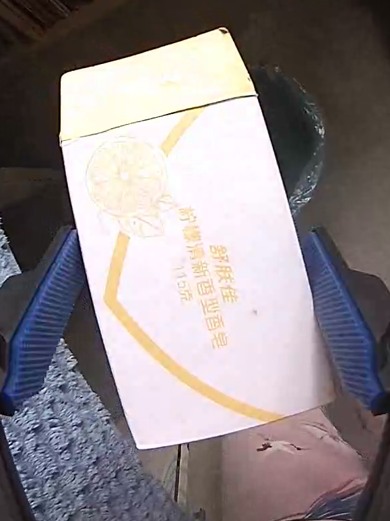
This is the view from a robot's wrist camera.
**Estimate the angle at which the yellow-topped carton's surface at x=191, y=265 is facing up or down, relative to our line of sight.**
3° down

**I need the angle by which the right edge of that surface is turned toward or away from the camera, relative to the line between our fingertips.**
3° toward the camera

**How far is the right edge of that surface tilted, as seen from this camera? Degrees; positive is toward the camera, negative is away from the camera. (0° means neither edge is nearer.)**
2

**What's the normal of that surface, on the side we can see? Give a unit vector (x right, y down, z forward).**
[-0.04, 0.03, -1.00]

